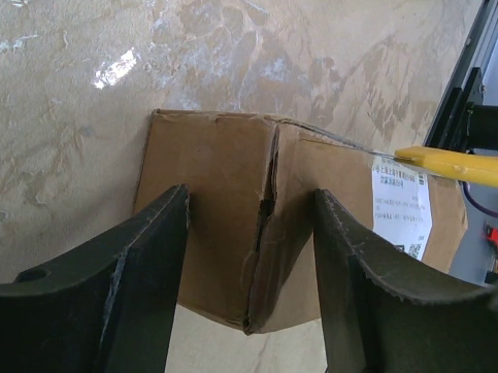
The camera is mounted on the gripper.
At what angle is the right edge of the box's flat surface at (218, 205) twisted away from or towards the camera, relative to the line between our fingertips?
towards the camera by 37°
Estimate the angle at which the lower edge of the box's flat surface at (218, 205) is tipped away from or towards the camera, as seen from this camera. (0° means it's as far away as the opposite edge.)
towards the camera by 2°
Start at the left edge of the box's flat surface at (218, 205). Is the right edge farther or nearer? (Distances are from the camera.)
nearer
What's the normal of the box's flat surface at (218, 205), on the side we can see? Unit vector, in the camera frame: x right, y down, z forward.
x=-0.63, y=-0.06, z=-0.78
